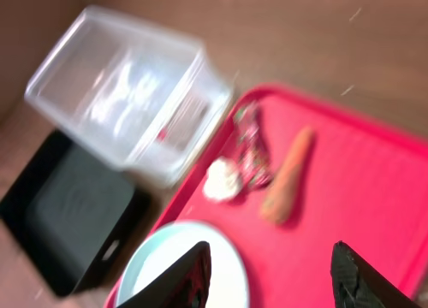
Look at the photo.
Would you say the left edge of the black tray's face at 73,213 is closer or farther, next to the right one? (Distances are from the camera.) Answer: farther
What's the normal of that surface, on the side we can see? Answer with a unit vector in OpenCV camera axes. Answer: x=-0.50, y=-0.35, z=-0.79
